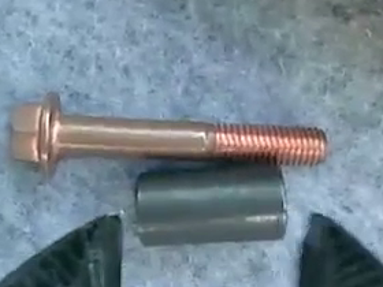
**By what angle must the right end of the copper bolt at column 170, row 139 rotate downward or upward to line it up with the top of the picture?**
turn it 2 deg up

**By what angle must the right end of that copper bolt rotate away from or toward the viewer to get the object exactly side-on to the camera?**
turn it 2 deg away from the viewer

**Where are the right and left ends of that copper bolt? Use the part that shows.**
column 327, row 146 and column 9, row 132

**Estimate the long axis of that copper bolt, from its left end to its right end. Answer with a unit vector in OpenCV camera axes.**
[1.00, 0.04, 0.01]

